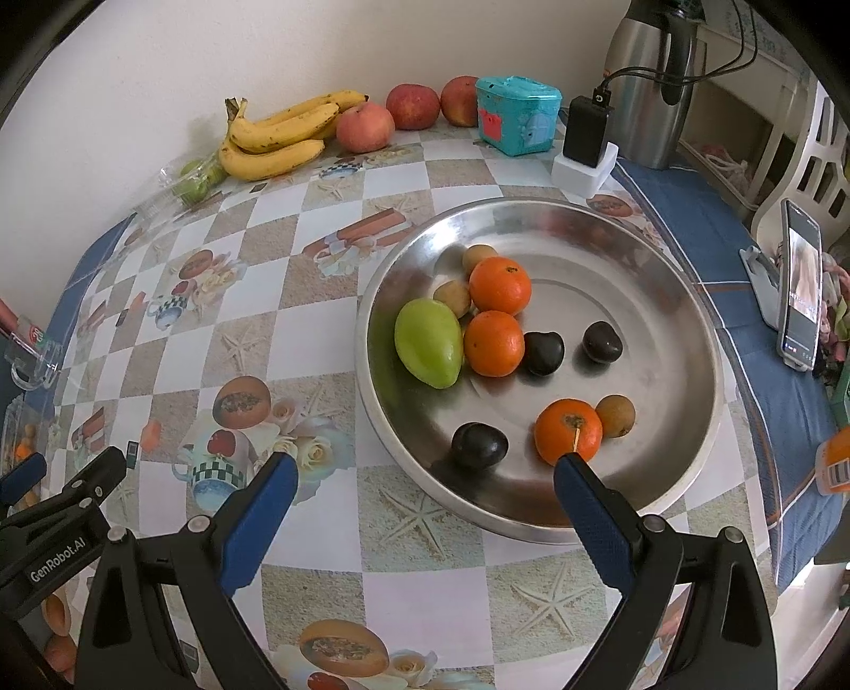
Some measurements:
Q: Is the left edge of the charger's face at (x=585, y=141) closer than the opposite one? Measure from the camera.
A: no
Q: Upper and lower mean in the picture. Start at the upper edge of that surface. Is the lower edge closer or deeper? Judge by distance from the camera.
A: deeper
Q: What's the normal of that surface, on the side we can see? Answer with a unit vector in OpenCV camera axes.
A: x=-0.57, y=0.75, z=-0.33
